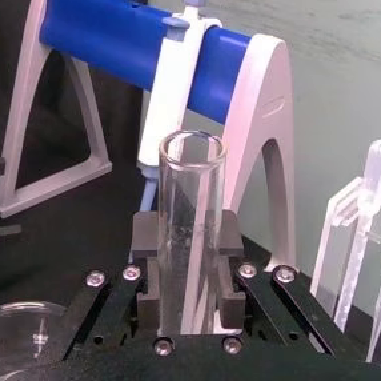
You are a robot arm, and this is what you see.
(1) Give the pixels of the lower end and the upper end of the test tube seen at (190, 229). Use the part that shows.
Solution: (186, 337) and (193, 132)
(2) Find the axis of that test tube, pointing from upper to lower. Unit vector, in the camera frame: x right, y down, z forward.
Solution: (-0.04, 0.88, 0.47)
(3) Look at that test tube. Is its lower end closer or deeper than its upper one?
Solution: Deeper
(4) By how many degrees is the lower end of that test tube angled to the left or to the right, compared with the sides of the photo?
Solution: Left by 2°
